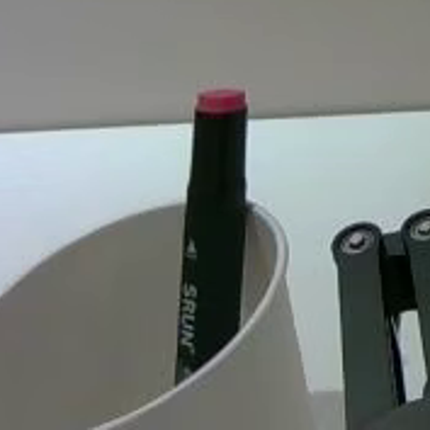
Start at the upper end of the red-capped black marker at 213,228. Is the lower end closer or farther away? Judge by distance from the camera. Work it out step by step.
Ends: lower 203,379; upper 222,90
Axis, upper to lower (right, down, forward): [0.01, 0.96, 0.27]
Result: Farther away

